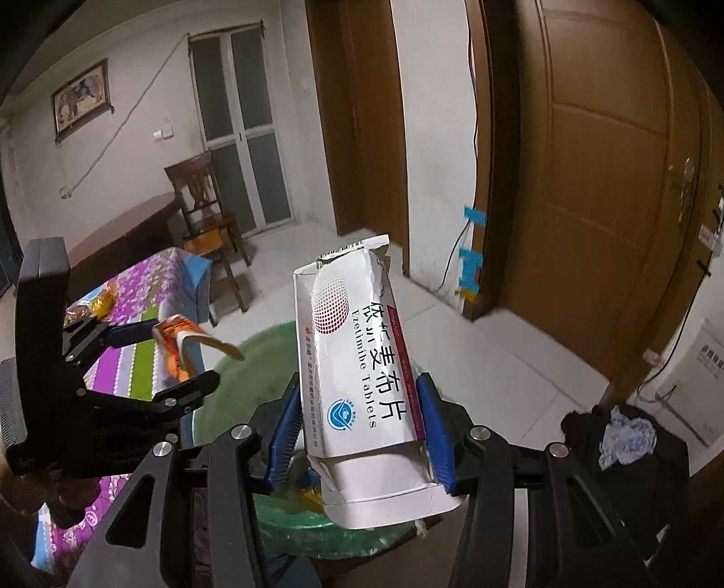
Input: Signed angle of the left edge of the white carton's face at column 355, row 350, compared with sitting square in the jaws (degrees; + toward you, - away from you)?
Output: -23
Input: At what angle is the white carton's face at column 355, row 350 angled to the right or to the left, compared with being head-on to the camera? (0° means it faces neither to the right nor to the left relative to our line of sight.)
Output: 26 degrees to the left
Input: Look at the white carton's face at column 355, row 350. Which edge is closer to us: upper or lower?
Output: The lower edge
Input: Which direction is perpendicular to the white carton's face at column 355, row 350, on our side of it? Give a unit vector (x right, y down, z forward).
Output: x=-0.38, y=-0.56, z=-0.73
